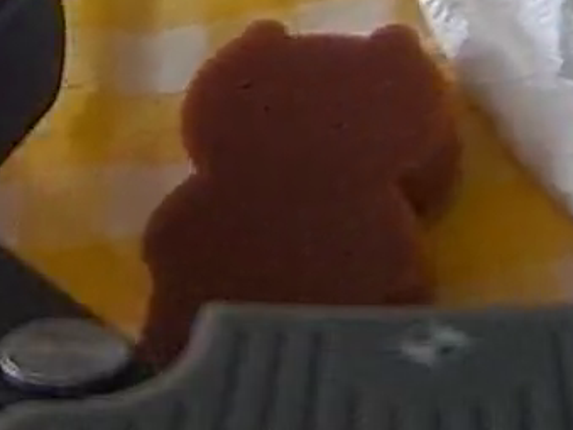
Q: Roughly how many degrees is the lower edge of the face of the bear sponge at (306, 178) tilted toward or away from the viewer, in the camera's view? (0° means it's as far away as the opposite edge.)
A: 34 degrees toward.
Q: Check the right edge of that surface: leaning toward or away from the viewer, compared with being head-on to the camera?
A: Toward.
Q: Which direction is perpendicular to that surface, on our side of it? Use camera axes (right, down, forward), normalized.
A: x=-0.20, y=-0.53, z=-0.82
